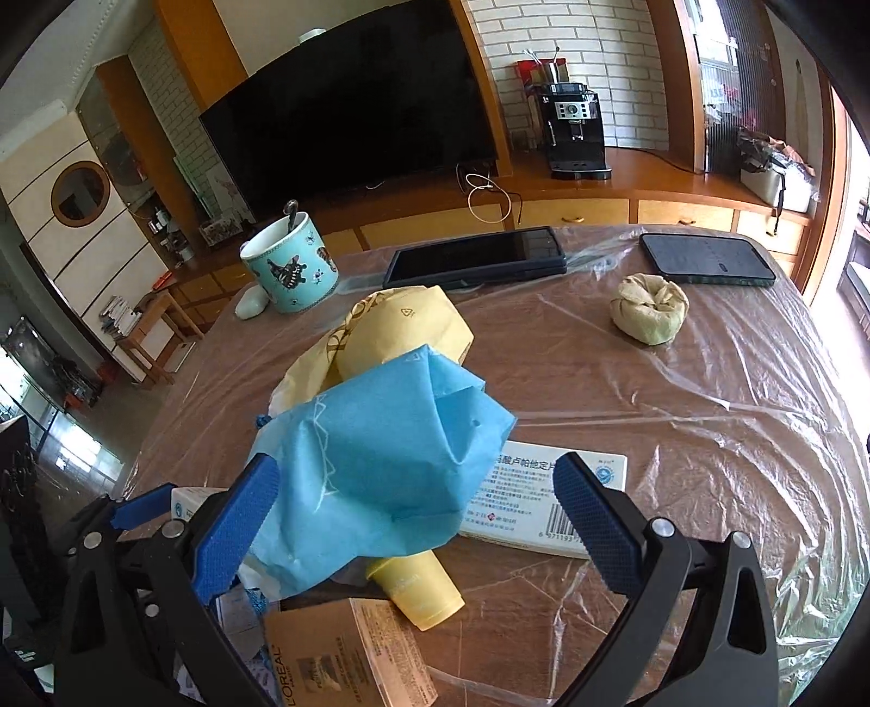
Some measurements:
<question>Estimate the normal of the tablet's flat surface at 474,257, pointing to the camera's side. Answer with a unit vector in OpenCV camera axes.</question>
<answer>(-0.26, -0.69, -0.68)</answer>
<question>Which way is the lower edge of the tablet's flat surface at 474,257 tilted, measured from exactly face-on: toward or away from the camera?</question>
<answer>toward the camera</answer>
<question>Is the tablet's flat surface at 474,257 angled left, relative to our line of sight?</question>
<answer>yes</answer>
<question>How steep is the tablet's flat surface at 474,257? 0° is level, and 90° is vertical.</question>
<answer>4 degrees</answer>
